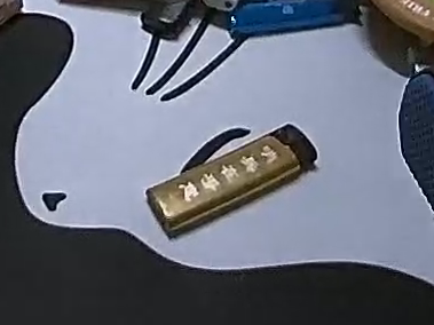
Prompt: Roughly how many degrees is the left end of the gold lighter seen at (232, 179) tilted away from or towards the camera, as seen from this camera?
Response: towards by 20 deg

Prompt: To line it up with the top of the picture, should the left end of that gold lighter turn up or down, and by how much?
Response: turn it up by 26 deg

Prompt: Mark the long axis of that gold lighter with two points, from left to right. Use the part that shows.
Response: (153, 215) and (310, 140)

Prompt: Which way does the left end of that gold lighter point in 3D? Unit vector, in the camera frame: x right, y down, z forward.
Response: [-0.86, 0.40, -0.33]

